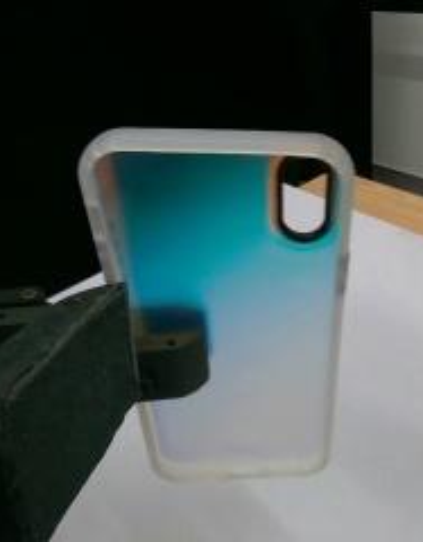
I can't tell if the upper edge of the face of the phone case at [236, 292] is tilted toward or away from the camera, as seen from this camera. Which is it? Toward.
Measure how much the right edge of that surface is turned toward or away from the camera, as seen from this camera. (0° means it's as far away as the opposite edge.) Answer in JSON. {"direction": "toward", "degrees": 7}
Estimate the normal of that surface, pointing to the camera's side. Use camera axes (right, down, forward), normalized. [-0.14, 0.55, -0.83]
